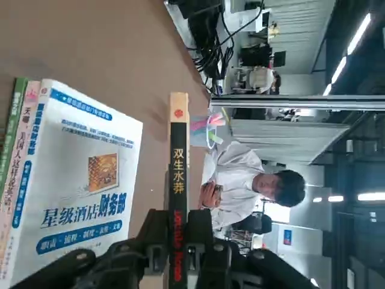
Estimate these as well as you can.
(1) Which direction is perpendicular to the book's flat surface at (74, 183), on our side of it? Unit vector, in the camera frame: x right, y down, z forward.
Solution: x=0.94, y=0.08, z=-0.34
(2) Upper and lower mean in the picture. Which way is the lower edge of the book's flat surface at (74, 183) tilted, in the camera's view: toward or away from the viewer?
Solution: away
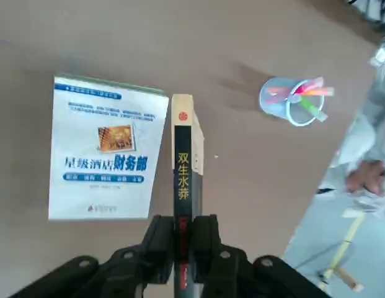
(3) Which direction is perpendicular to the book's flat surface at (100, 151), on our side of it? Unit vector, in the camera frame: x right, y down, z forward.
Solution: x=0.34, y=0.37, z=-0.87
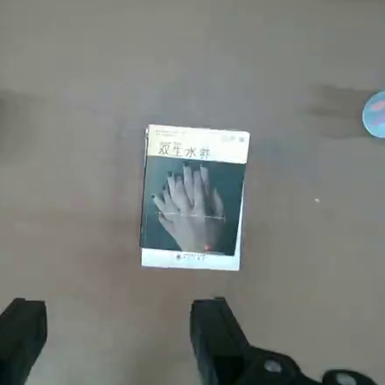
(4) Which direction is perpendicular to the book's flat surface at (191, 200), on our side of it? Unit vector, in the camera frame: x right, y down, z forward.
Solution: x=0.09, y=0.13, z=-0.99
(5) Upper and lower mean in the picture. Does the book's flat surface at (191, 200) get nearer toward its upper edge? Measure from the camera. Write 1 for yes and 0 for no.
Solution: 1
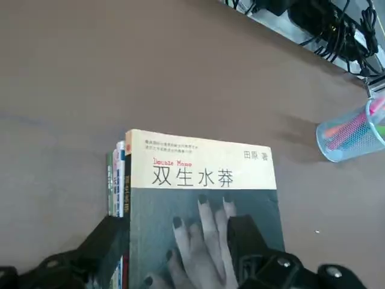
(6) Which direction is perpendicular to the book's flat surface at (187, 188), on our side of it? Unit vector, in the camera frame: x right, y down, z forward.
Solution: x=0.49, y=-0.30, z=-0.82
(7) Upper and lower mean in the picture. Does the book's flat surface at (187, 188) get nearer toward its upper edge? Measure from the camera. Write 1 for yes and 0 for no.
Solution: 0
